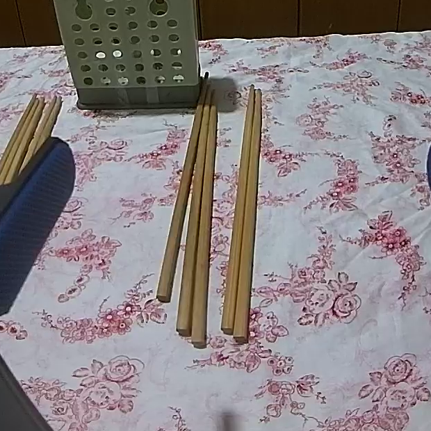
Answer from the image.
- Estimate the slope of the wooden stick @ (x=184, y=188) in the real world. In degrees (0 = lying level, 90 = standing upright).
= 2°
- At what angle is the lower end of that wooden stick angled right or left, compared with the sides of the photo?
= 12° left
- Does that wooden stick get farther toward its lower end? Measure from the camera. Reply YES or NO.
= NO
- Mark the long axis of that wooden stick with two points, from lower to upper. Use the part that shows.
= (x=161, y=302) and (x=208, y=73)
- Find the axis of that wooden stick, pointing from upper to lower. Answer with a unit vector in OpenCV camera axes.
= x=-0.09, y=0.76, z=-0.64
